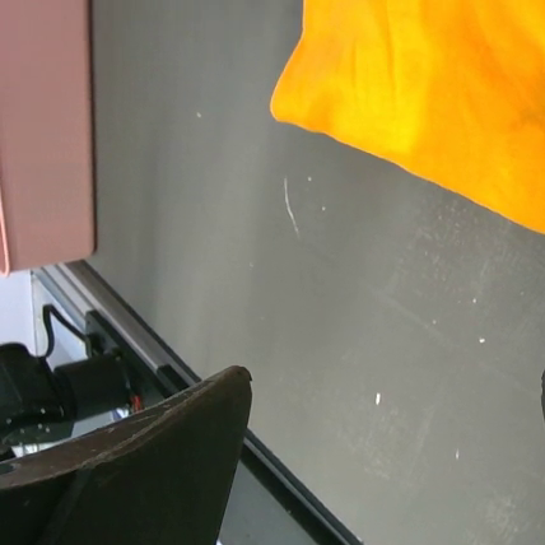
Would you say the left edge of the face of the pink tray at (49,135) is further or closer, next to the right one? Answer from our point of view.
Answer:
closer
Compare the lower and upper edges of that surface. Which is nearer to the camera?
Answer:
upper
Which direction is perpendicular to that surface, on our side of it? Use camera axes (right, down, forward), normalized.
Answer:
[0.69, 0.41, -0.60]
